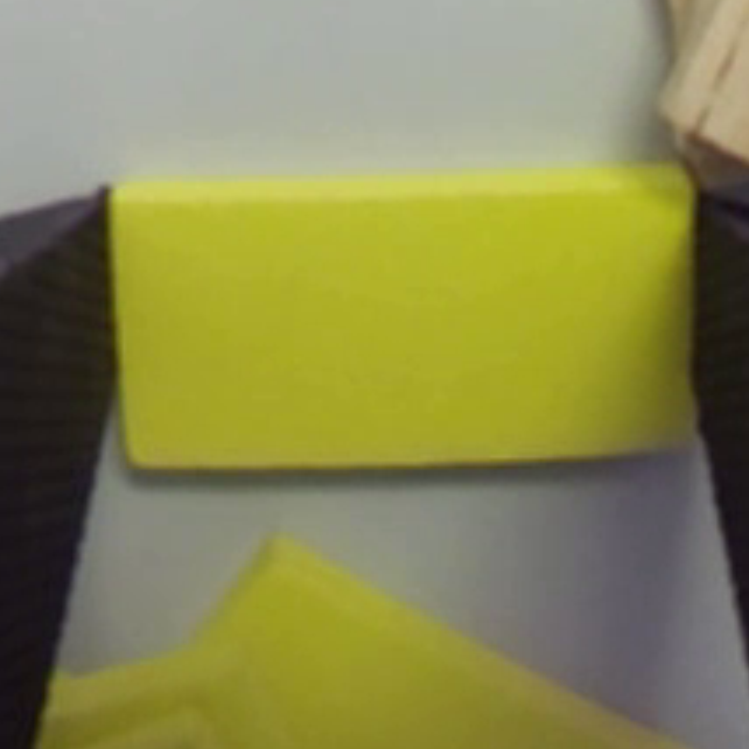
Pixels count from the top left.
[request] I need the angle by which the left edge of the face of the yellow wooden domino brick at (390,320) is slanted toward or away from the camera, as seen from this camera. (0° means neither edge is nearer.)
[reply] 1 degree away from the camera.
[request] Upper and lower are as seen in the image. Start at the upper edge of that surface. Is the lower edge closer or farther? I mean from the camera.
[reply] Farther.
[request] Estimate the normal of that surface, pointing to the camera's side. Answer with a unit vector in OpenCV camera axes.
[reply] [-0.03, 0.36, -0.93]
